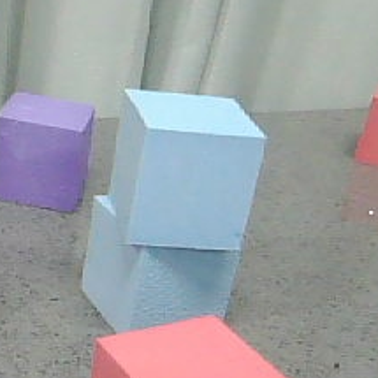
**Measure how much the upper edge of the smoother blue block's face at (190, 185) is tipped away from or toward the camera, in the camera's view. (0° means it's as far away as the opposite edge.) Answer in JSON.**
{"direction": "toward", "degrees": 25}

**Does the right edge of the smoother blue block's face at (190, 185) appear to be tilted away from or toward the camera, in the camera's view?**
Away.

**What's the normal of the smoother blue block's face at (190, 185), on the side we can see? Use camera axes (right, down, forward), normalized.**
[0.23, 0.41, -0.88]

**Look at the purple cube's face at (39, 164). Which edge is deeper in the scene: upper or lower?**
Lower.

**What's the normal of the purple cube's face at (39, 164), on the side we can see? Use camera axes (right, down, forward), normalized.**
[-0.06, 0.38, -0.92]

